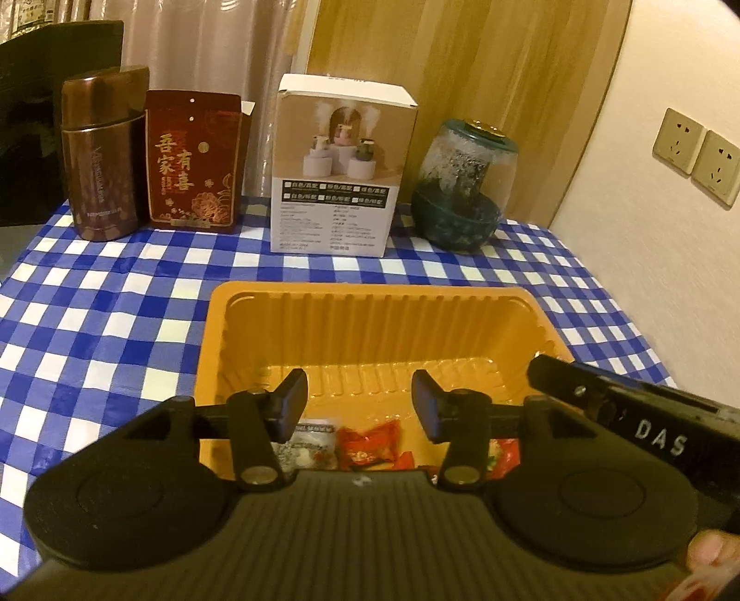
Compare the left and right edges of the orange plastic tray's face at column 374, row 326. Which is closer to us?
the left edge
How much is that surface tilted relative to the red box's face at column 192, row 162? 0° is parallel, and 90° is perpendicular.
15°
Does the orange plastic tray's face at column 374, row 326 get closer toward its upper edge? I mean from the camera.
yes
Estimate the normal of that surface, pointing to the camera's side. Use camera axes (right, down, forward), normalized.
(0.23, 0.47, -0.85)
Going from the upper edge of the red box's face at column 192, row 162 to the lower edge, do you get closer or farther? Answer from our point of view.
farther
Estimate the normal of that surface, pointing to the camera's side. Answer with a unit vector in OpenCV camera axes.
(0.18, 0.68, -0.71)
